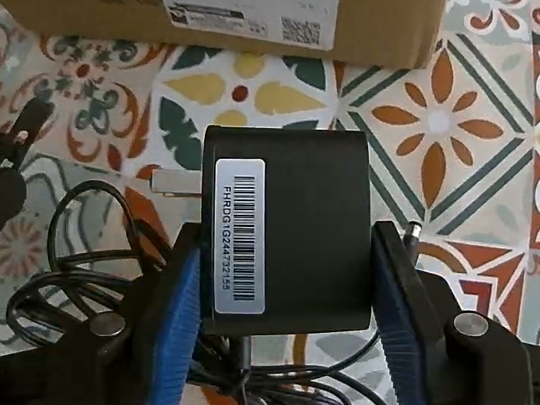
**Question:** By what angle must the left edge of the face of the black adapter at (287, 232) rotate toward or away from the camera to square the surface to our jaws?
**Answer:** Turn it away from the camera by 1°

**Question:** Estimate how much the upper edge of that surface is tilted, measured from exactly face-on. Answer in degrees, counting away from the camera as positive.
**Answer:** 10

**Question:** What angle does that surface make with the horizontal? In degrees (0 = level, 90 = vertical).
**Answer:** 9°

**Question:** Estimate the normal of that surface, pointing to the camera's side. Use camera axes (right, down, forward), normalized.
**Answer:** (-0.02, -0.24, -0.97)

